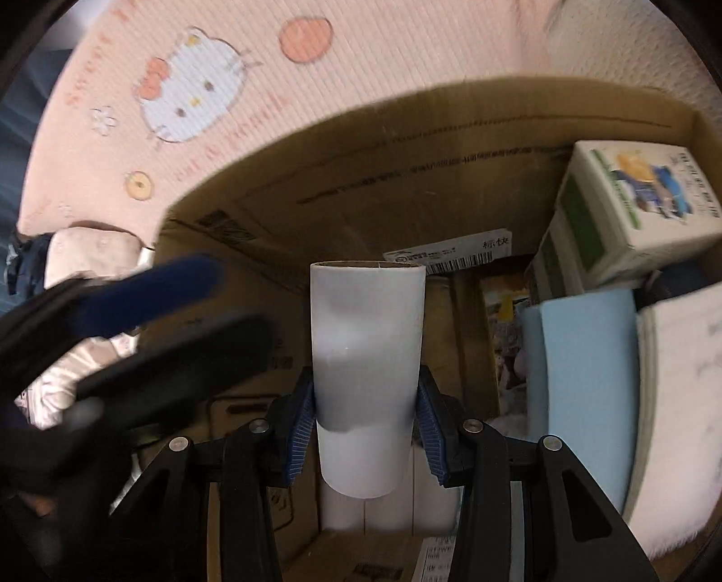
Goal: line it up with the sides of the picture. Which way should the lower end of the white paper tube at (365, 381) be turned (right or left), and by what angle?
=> turn it right by 2 degrees
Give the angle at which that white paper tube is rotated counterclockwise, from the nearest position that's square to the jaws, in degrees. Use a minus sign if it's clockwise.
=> -2
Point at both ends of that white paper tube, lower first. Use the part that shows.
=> (360, 499) and (369, 261)
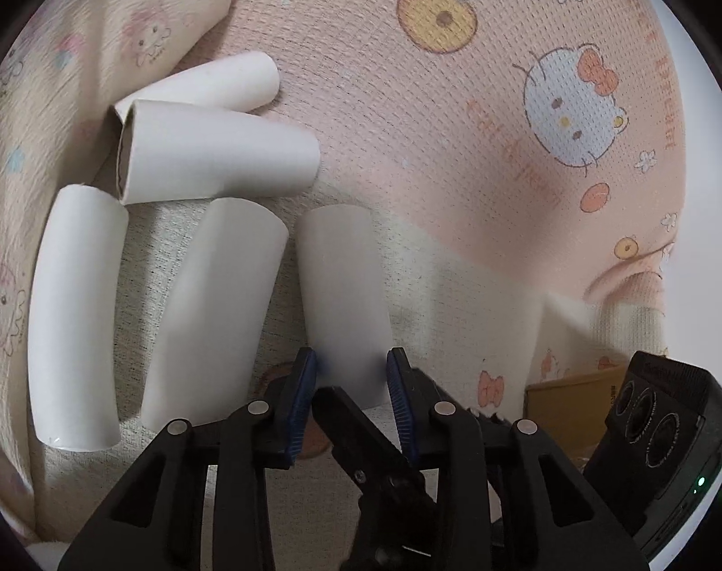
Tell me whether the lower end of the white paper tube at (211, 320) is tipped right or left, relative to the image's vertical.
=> left
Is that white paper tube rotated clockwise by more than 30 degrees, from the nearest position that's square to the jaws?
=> no
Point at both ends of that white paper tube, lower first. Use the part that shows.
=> (182, 441) and (258, 204)
